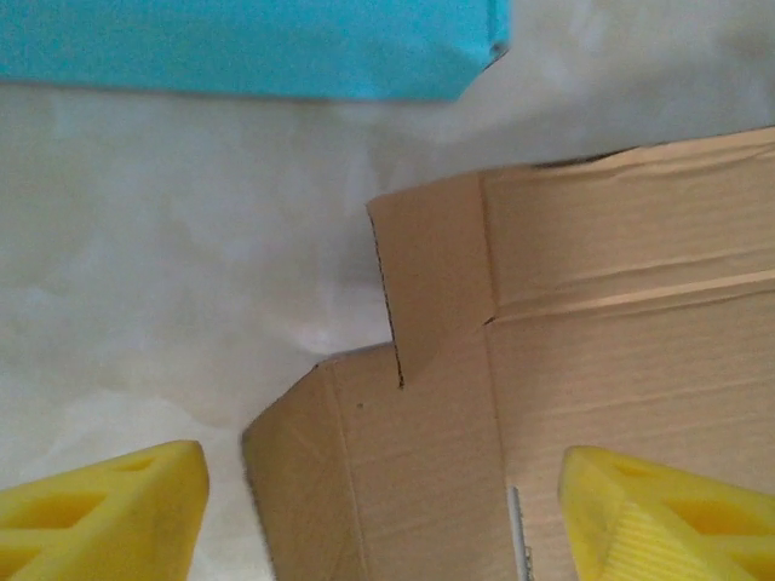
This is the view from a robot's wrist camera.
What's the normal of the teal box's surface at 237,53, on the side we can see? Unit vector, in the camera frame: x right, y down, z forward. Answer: x=0.09, y=0.99, z=-0.11
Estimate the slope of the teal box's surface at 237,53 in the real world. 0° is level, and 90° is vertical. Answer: 81 degrees.
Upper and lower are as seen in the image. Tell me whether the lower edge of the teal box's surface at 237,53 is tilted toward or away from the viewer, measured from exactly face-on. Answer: Away from the viewer.
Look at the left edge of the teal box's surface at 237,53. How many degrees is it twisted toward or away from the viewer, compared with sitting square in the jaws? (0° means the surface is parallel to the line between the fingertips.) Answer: Toward the viewer by 6 degrees.
